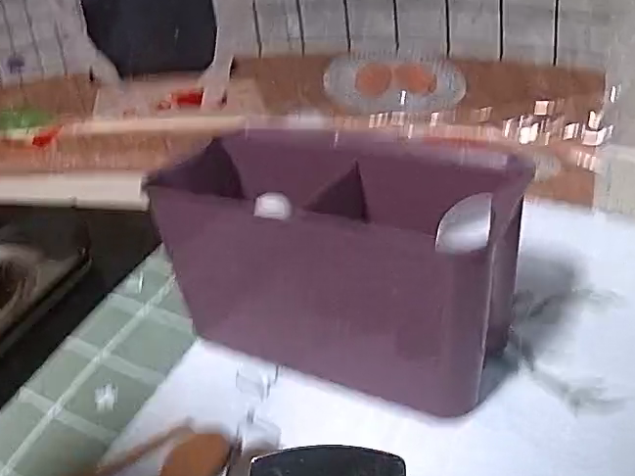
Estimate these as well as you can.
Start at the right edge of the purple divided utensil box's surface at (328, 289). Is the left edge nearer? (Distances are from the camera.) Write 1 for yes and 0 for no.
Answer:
0
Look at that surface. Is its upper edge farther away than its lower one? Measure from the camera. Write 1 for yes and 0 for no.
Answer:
0
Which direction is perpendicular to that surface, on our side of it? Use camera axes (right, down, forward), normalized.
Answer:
x=-0.49, y=0.52, z=-0.70
